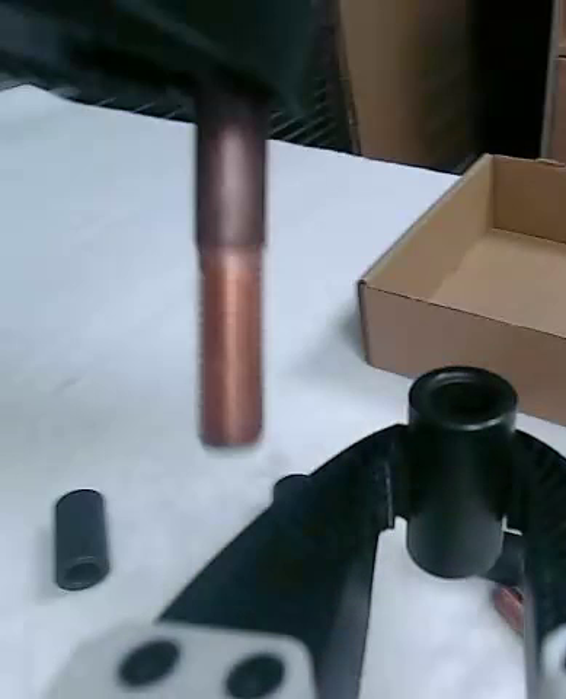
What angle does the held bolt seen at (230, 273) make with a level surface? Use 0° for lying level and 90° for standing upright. 52 deg
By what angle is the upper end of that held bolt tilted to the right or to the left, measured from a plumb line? 18 deg to the right
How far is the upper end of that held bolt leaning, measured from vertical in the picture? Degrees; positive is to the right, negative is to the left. 0
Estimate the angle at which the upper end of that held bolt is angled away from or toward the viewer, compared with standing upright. 36 deg away from the viewer
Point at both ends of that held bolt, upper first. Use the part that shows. (229, 90) and (231, 447)
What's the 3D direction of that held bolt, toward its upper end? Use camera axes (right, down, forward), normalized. x=0.00, y=-1.00, z=-0.04
